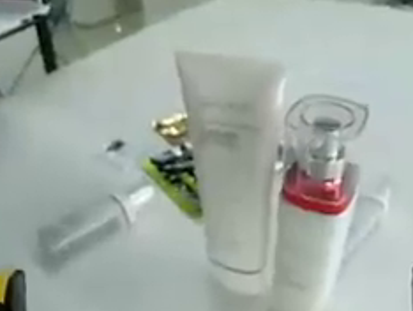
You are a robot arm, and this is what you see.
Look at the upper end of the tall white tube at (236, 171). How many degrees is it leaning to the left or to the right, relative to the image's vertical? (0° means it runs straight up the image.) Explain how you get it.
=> Ends: upper (231, 47); lower (241, 295)
Result: 2 deg left.
